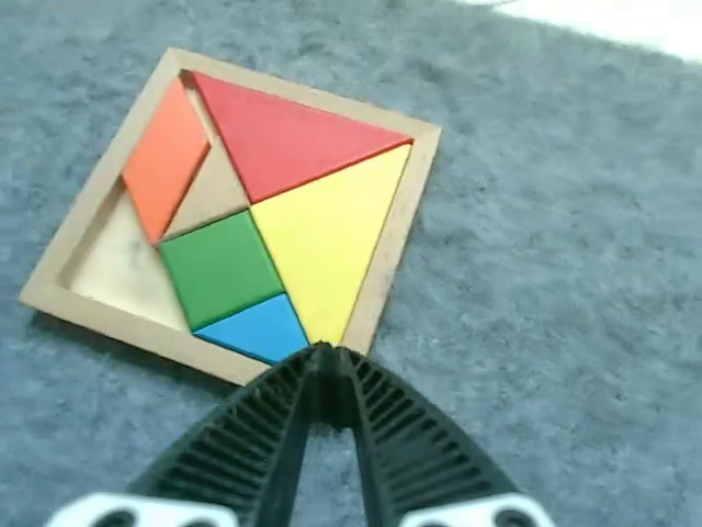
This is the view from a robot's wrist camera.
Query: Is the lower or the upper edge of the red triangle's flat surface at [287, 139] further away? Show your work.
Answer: Normal (right, down, forward): [-0.01, -0.37, -0.93]
Result: upper
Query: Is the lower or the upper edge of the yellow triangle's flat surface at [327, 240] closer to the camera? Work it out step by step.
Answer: Normal (right, down, forward): [0.00, -0.34, -0.94]
Result: lower
